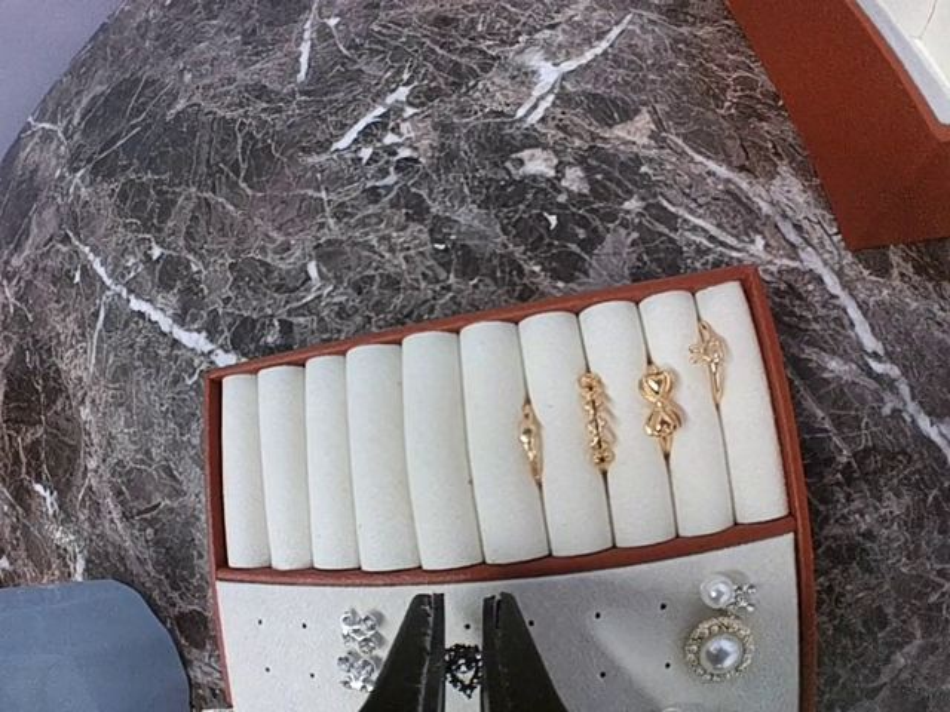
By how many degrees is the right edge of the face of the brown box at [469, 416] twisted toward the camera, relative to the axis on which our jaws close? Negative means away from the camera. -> 15
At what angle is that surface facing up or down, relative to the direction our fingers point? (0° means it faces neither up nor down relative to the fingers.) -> 39 deg up.
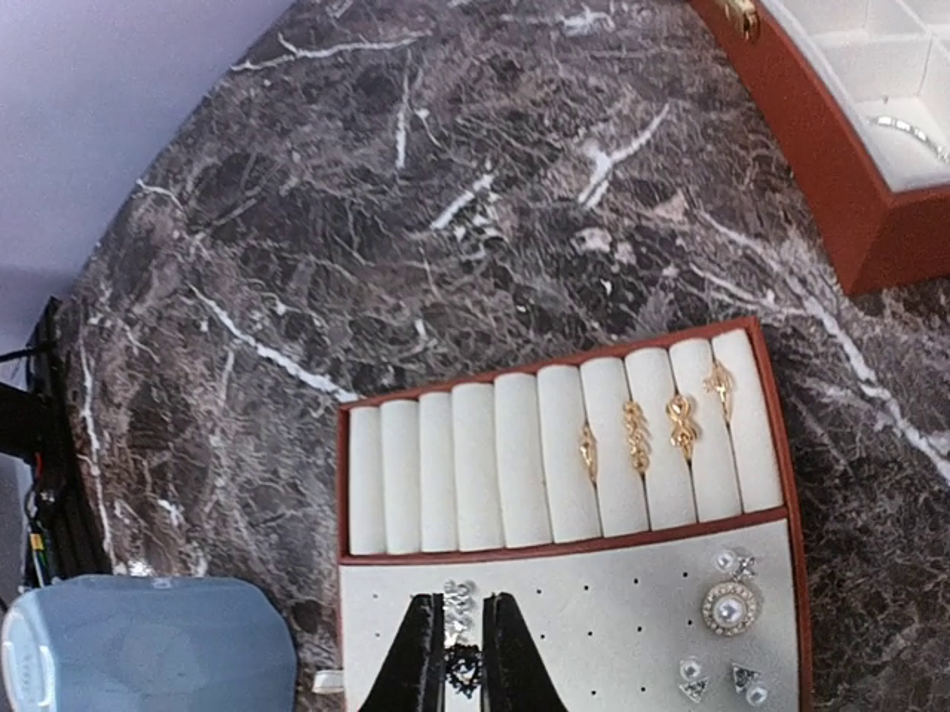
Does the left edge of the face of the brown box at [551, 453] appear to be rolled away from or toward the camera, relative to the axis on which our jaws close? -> Away.
